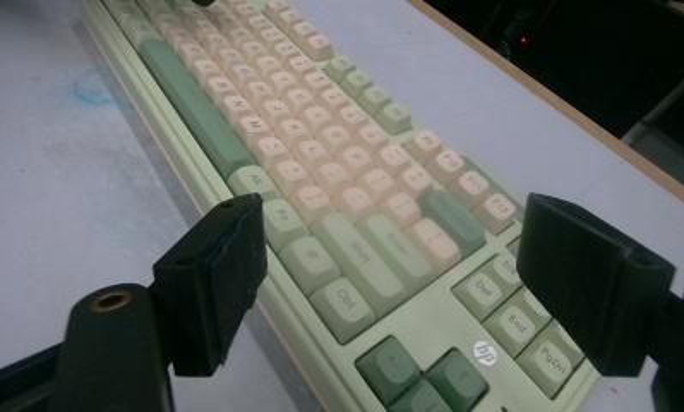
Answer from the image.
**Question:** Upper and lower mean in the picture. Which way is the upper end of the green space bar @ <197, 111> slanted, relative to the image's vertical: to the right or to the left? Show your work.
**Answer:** Ends: upper <148, 39>; lower <239, 173>
Result: to the left

